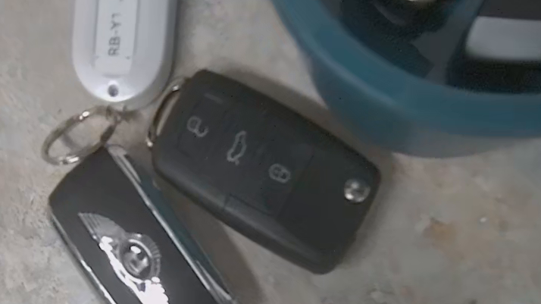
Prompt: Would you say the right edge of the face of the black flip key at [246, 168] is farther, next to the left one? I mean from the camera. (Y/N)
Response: N

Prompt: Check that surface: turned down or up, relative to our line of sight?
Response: Up

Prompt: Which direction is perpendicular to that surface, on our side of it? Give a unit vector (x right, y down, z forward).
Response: x=-0.14, y=-0.25, z=-0.96

